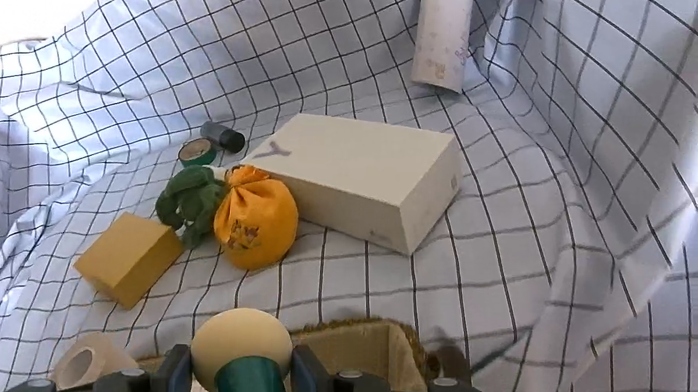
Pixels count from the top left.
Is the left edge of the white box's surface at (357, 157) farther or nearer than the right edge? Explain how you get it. Normal (right, down, forward): [-0.26, -0.76, -0.60]
Result: Farther.
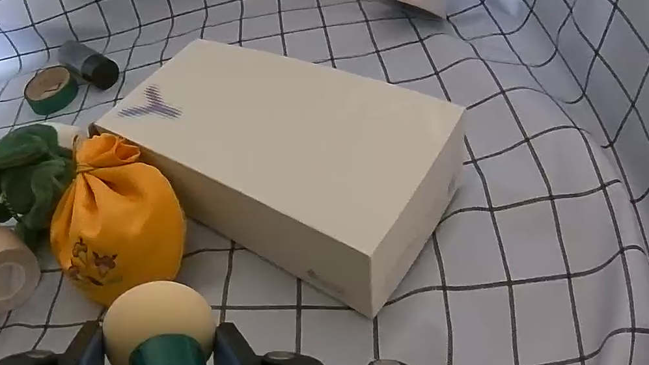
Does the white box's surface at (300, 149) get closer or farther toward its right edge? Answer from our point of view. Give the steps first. Normal (right, down, forward): [-0.13, -0.66, -0.74]
Result: Closer.
